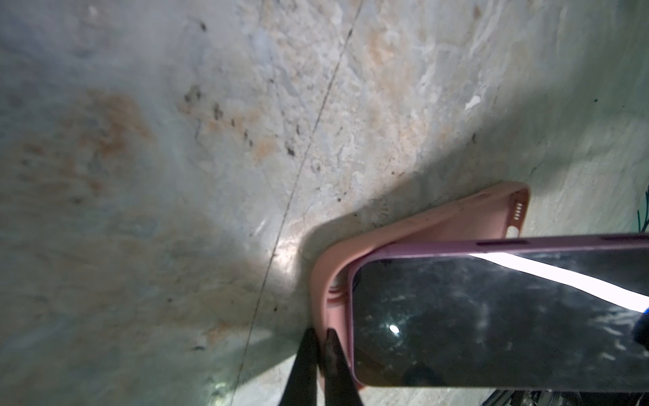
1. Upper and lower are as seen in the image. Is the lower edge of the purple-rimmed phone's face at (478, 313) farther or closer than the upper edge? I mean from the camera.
farther
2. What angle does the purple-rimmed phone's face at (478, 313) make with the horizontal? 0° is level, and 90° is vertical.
28°
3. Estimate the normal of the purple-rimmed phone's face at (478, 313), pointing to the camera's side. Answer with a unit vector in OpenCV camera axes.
(0.02, 0.27, -0.96)
